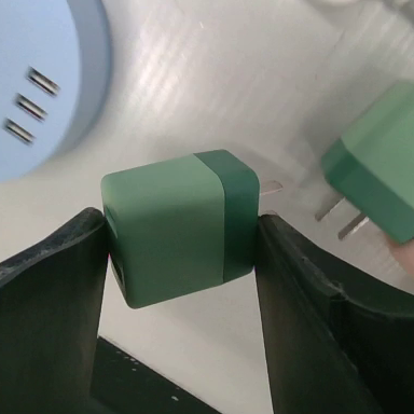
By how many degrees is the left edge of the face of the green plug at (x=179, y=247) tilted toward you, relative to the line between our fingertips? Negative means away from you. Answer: 13
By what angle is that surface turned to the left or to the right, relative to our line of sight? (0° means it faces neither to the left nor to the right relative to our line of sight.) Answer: 14° right
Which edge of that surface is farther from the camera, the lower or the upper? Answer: lower
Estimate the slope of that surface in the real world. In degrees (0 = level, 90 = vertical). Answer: 24°
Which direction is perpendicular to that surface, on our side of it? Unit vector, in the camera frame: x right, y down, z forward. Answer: [0.26, 0.47, -0.85]
